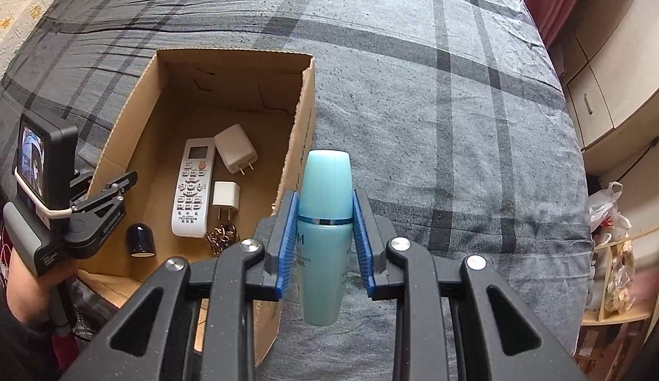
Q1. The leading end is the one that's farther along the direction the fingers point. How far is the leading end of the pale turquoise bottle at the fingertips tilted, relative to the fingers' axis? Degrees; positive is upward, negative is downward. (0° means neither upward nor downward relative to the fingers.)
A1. 66

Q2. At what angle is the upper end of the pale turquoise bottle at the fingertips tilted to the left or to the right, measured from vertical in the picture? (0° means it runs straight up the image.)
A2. To the right by 4 deg

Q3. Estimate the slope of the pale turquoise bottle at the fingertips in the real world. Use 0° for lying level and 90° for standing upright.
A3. 19 deg

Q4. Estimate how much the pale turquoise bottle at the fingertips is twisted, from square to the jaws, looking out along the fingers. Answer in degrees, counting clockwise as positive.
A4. 3

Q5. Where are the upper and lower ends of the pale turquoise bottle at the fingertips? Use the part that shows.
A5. (x=329, y=150) and (x=319, y=325)

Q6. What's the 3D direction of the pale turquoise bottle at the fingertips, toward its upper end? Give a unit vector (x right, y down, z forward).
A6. [0.06, -1.00, -0.07]

